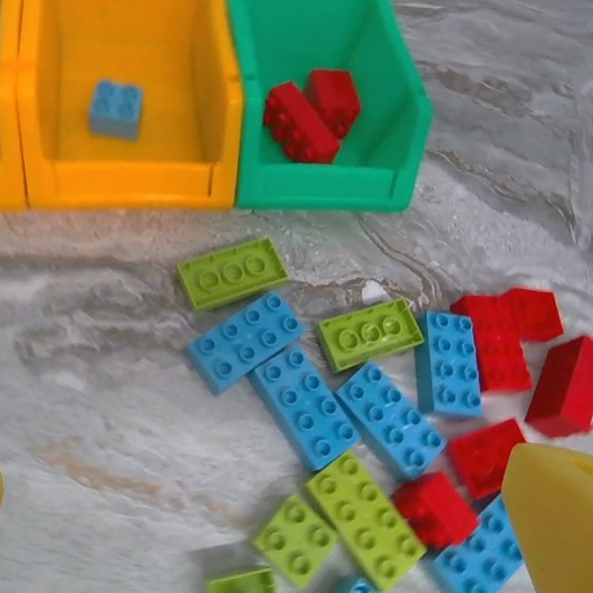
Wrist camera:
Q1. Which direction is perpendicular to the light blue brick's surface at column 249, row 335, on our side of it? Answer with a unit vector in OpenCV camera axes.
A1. [0.28, -0.39, -0.88]

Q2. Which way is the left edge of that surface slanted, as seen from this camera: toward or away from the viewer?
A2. toward

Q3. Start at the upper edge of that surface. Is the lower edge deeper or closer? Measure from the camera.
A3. closer

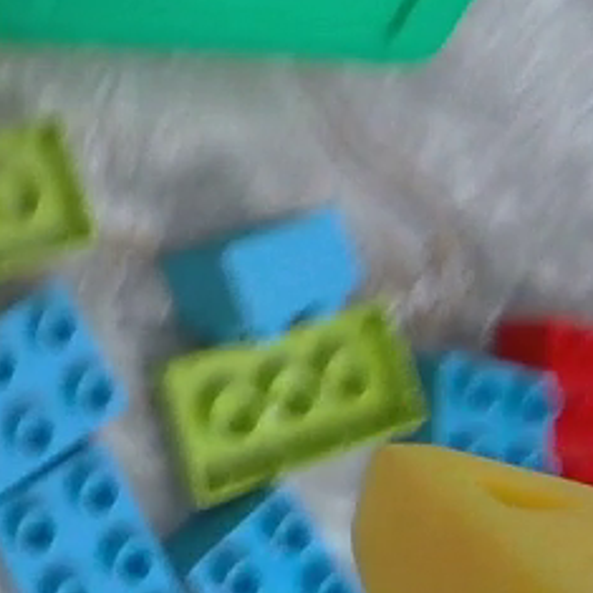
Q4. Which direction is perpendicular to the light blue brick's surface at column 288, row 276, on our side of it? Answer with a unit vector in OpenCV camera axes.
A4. [0.54, -0.07, -0.84]

